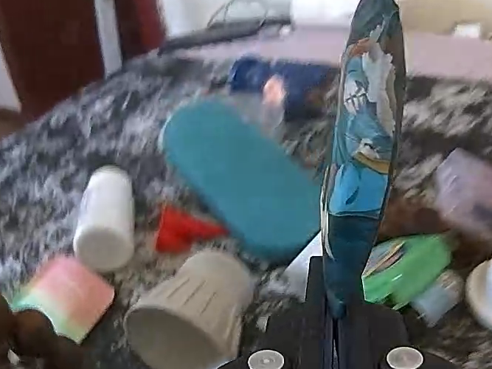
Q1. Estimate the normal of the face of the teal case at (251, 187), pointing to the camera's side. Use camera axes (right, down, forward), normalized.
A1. (-0.22, -0.52, -0.83)

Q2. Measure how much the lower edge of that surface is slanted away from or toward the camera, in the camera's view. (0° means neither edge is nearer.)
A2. toward the camera by 31 deg

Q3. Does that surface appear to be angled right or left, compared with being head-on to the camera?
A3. left

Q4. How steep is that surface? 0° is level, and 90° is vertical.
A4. 21 deg

